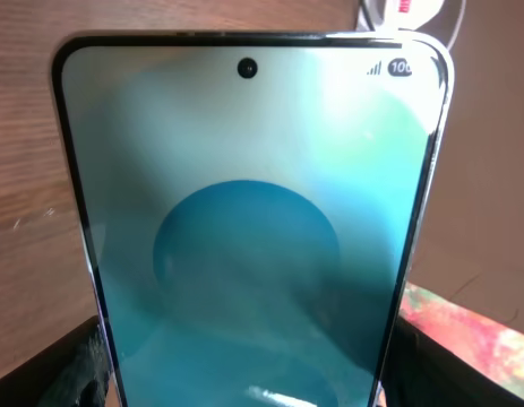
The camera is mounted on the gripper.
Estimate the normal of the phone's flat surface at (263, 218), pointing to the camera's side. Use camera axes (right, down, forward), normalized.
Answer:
(0.02, 0.40, -0.92)
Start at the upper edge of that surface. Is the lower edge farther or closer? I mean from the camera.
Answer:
farther
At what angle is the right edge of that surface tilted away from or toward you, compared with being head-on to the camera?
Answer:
2 degrees away
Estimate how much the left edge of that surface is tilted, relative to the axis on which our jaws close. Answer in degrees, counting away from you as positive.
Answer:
0
